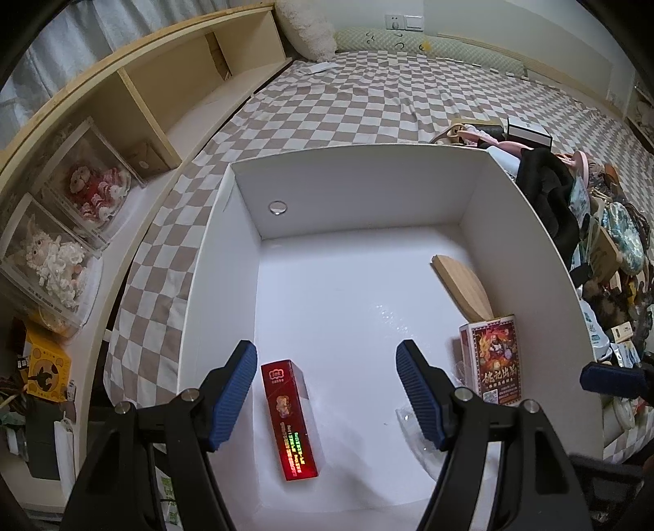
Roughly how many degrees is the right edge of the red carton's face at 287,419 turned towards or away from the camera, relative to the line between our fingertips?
10° towards
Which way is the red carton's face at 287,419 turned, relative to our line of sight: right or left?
left
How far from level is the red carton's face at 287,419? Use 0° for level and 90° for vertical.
4°
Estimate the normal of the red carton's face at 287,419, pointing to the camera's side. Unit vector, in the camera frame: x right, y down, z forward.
x=-0.15, y=-0.54, z=-0.83
